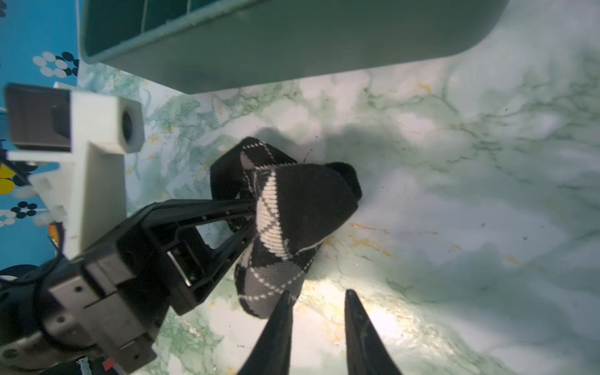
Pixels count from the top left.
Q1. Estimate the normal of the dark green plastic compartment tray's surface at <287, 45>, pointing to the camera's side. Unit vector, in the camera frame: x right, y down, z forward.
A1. (-0.05, 0.99, 0.12)

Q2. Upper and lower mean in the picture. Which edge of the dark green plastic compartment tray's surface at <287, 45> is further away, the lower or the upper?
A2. The lower edge.

